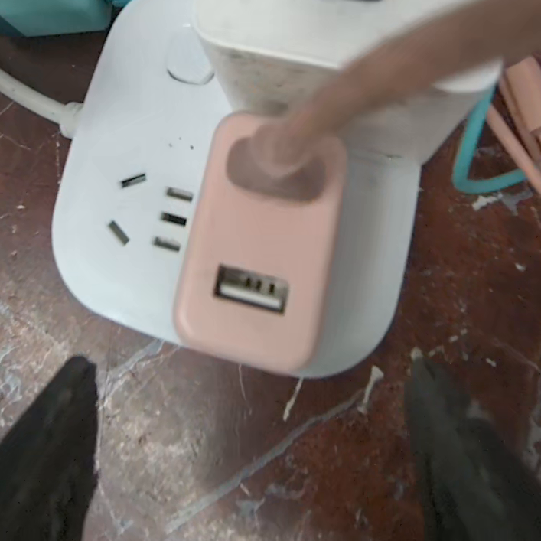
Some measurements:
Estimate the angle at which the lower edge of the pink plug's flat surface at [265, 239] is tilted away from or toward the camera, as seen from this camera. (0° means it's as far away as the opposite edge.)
0 degrees
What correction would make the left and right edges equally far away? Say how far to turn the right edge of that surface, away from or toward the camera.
turn it 1 degree away from the camera
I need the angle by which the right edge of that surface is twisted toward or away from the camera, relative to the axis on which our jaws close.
3 degrees toward
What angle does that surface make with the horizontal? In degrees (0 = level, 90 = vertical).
6 degrees
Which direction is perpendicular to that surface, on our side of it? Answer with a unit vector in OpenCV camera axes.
[-0.01, 0.05, -1.00]
